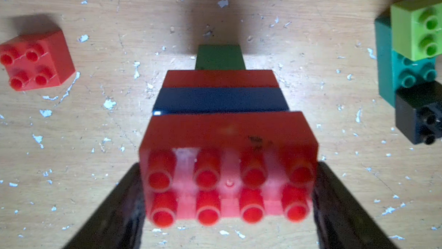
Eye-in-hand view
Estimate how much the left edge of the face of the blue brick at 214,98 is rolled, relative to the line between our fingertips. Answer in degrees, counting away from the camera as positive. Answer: 0
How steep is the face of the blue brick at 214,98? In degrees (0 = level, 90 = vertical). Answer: 90°.
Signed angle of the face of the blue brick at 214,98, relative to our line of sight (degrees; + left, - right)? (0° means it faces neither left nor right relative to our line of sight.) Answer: 3
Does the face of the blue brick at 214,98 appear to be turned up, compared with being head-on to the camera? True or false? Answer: True.
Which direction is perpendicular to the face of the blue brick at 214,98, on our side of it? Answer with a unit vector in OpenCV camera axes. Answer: (-0.02, -0.78, -0.62)
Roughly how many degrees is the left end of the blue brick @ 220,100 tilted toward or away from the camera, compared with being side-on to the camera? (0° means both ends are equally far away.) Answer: Toward by 1°.
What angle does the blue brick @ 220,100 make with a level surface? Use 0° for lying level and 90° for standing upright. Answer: 2°.
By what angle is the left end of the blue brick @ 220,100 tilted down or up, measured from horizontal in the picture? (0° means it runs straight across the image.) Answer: Down by 1°.
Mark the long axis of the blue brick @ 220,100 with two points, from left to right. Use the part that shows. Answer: 152,102 and 288,99
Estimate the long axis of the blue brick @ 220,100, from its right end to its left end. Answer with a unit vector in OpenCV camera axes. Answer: (-1.00, 0.02, -0.01)
